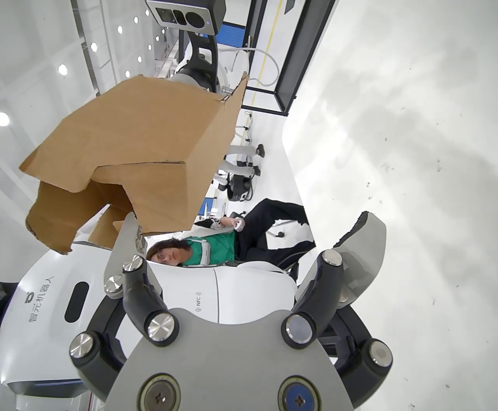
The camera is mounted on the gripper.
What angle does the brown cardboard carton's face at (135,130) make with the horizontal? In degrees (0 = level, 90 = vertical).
89 deg.

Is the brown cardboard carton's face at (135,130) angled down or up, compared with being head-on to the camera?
Up.

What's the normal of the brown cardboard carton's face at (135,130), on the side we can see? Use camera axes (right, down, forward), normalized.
x=0.20, y=-0.52, z=-0.83

